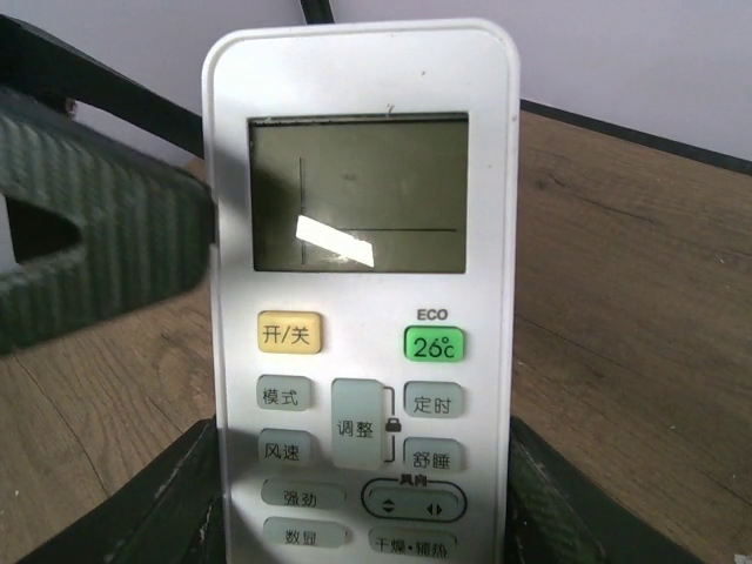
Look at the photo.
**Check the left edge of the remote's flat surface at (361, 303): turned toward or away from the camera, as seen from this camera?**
away

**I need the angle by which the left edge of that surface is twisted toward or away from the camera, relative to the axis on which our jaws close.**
6 degrees away

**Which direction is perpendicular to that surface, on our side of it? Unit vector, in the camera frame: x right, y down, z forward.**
(-0.12, 0.09, -0.99)

